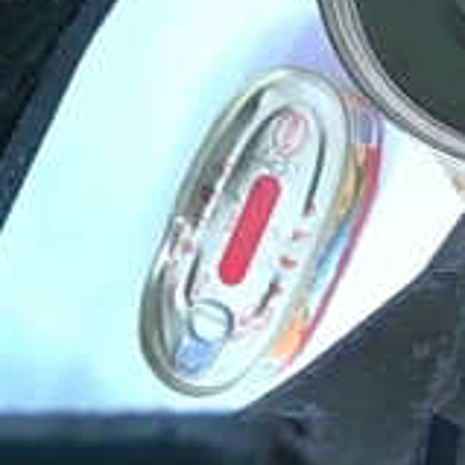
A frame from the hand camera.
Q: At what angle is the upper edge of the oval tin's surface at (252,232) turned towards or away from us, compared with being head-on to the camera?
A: 1 degree away
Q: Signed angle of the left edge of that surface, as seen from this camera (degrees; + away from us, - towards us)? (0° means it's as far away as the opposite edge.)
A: 19
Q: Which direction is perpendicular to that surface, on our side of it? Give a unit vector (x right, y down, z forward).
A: (-0.34, -0.02, -0.94)
